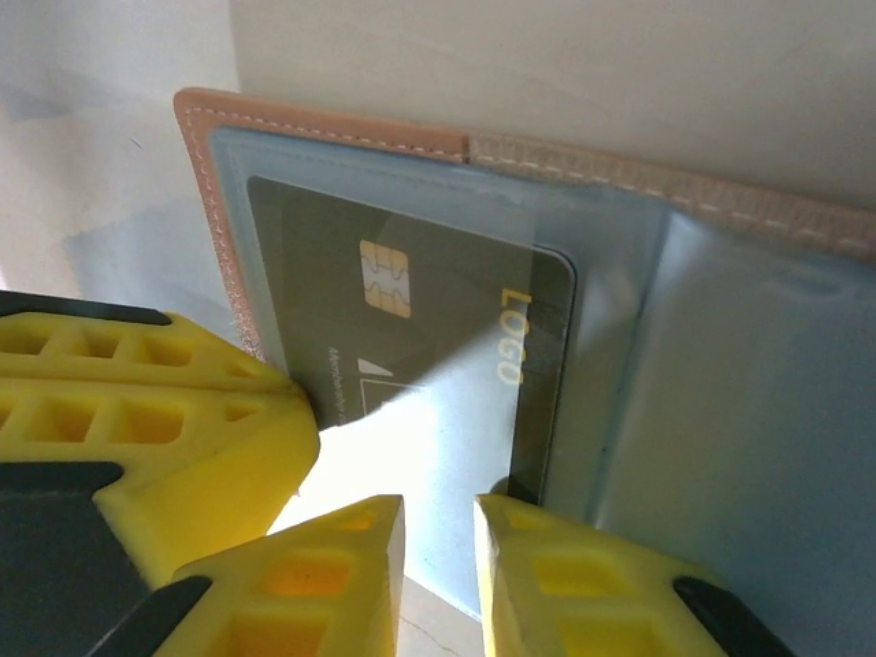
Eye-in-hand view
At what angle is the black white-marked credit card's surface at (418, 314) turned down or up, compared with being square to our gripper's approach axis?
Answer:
4° down.
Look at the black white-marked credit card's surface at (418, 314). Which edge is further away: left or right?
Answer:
Left.
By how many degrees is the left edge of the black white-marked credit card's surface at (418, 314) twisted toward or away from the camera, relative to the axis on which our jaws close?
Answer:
33° away.
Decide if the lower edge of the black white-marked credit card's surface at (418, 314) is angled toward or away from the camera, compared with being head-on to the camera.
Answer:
Away.
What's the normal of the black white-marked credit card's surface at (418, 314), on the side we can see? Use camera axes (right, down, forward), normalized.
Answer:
[-0.55, 0.43, -0.72]
